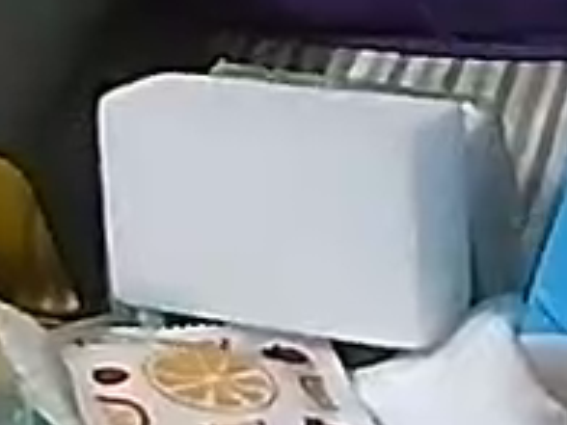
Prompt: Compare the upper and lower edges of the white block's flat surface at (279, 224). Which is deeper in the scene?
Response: the lower edge

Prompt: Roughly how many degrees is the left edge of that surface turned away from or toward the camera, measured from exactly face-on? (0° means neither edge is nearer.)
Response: away from the camera by 25 deg

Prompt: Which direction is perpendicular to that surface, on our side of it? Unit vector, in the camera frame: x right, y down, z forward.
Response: x=-0.42, y=0.20, z=-0.89

